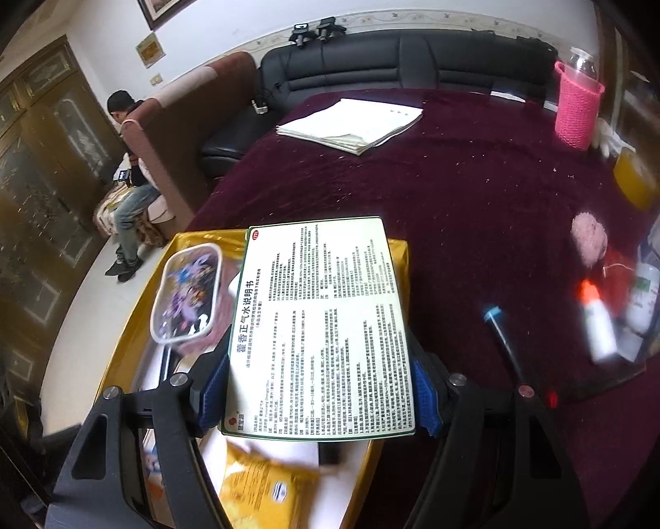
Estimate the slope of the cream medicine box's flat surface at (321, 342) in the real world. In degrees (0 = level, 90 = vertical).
11°.
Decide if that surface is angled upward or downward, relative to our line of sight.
Up.
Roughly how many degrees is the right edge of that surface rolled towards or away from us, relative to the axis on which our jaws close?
4° towards.
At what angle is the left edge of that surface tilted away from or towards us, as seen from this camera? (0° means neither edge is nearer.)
3° away.
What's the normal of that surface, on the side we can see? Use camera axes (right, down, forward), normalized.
[-0.02, -0.56, -0.83]
